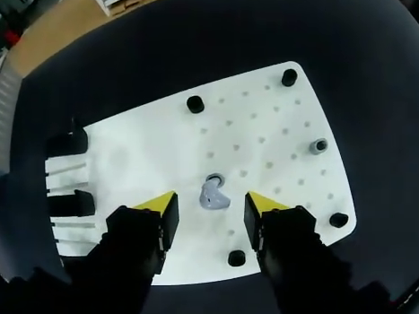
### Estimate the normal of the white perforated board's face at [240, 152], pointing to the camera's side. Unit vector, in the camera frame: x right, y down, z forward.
[-0.15, -0.14, -0.98]

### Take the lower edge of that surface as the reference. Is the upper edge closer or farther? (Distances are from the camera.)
Farther.

